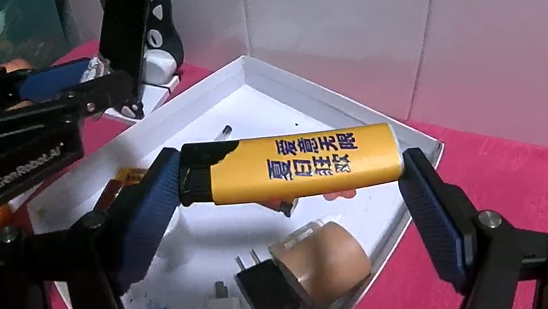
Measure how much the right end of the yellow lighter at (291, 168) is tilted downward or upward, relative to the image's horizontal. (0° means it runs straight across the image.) 7 degrees up
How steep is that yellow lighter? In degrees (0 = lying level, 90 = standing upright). 1 degree
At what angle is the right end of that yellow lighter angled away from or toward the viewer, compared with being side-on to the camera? 4 degrees away
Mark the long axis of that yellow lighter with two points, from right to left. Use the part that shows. (400, 150) and (180, 178)
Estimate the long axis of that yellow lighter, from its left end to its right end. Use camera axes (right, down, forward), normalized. x=0.99, y=-0.12, z=0.02
